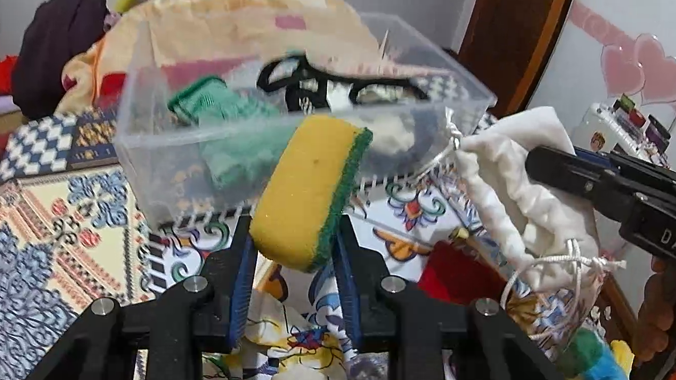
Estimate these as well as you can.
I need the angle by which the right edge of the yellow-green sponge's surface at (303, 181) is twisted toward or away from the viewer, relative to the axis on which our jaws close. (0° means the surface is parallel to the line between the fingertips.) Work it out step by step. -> Normal (right, down, forward): [0.11, -0.44, -0.89]
Line between the fingertips: [0.99, 0.00, 0.15]
Result: Toward the viewer by 1 deg
